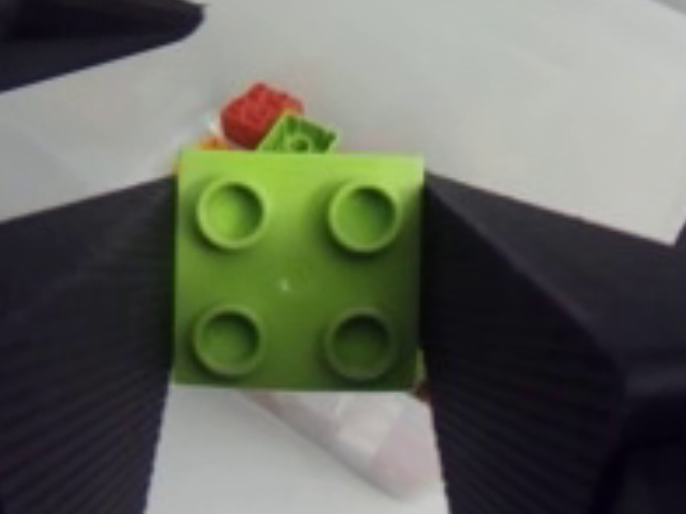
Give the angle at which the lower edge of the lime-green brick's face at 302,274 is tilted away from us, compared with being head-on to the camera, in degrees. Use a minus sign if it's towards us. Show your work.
Normal (right, down, forward): x=0.02, y=0.16, z=-0.99
Result: 10
